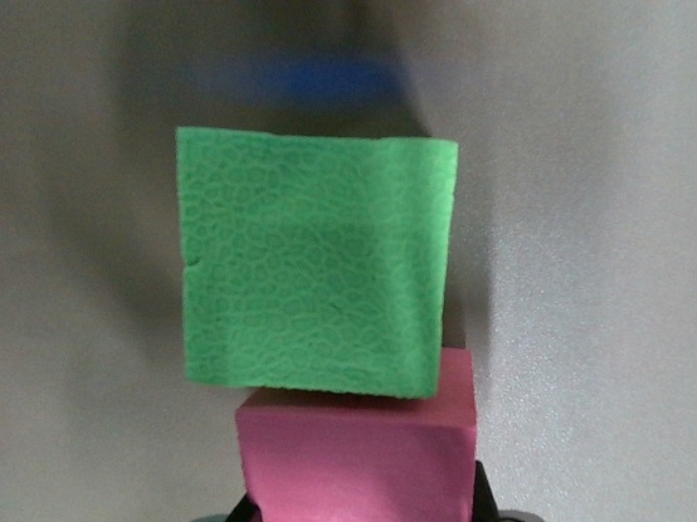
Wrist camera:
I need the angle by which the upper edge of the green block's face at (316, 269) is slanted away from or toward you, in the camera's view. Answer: 3° toward.
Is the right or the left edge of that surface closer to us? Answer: Right.
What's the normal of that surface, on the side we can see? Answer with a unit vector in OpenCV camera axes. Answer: x=-0.16, y=0.04, z=-0.99
